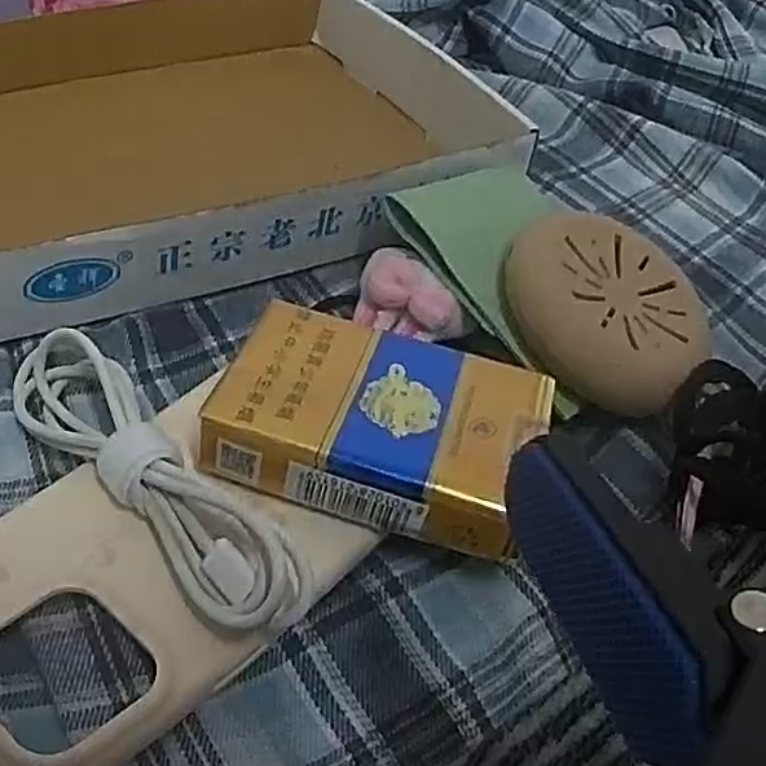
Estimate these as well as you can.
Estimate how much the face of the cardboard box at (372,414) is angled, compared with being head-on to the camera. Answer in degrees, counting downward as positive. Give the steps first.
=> Normal (right, down, forward): (0.18, -0.71, -0.68)
Result: -43
